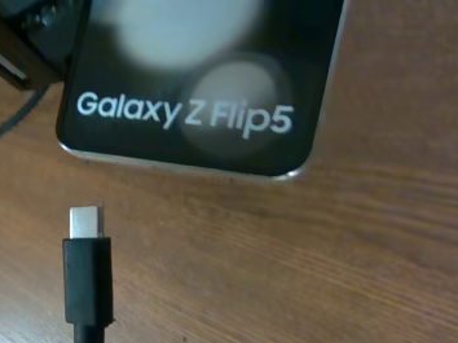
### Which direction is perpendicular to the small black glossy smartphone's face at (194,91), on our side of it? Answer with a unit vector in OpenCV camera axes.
(-0.10, -0.21, -0.97)

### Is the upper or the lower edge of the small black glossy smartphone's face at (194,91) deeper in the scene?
the upper edge

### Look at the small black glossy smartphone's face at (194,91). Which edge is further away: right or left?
the left edge

